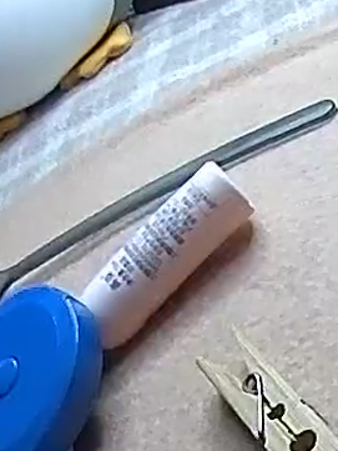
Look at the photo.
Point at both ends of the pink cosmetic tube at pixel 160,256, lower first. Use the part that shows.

89,335 and 236,182

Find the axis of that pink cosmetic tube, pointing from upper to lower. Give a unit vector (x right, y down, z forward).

x=-0.72, y=0.70, z=0.02

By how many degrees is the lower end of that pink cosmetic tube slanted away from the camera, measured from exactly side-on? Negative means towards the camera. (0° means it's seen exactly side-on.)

3

